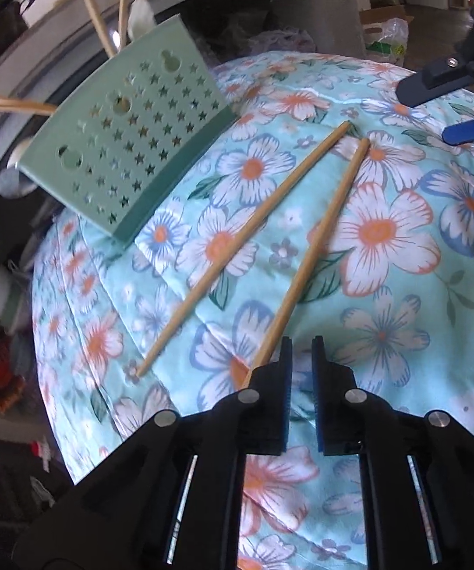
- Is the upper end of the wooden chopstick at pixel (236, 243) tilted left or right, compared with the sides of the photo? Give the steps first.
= Ends: upper (349, 122); lower (138, 376)
Result: right
